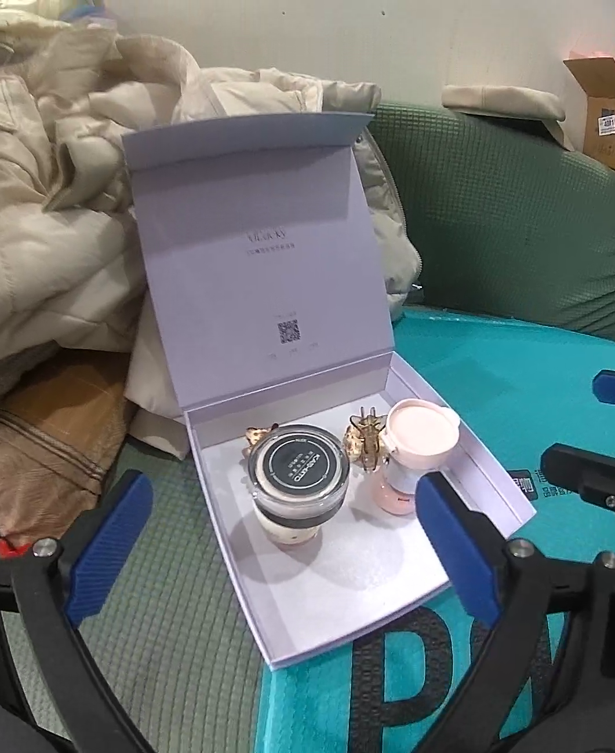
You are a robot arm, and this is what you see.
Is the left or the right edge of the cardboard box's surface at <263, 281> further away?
right
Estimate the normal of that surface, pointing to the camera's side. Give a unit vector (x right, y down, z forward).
x=0.35, y=0.16, z=-0.92
